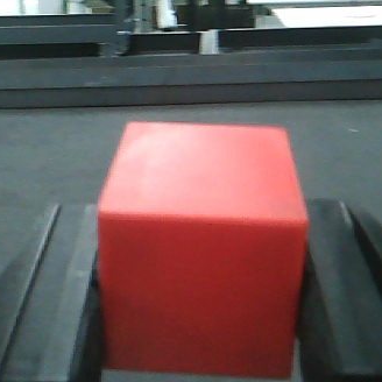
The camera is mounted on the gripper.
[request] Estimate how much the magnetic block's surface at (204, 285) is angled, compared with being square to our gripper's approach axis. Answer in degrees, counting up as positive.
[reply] -5
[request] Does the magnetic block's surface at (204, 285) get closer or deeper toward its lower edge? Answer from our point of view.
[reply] Deeper.
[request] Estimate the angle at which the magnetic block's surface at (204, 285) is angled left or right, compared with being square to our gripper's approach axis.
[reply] Left by 2°.
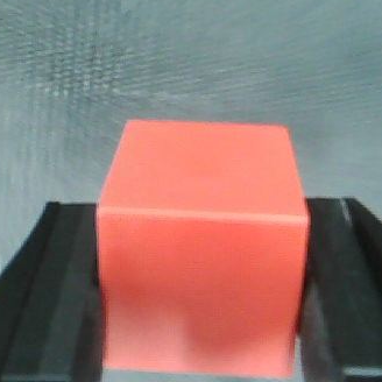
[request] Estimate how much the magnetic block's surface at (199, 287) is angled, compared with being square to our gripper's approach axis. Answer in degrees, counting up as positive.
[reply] 1
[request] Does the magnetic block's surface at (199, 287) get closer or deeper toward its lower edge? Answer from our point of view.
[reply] Deeper.
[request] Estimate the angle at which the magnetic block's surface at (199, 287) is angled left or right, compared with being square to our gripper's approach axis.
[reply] 0°.
